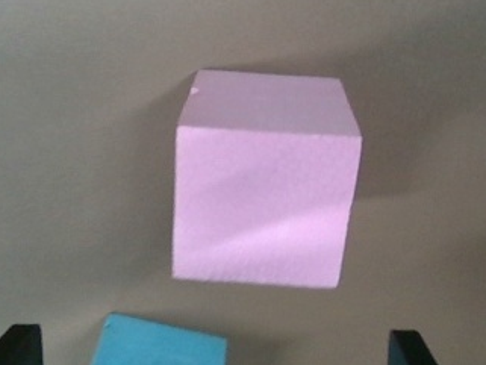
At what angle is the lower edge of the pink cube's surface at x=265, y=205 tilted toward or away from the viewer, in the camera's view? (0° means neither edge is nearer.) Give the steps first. Normal (right, down, forward): (-0.03, 0.47, -0.88)
Result: Away by 30 degrees.
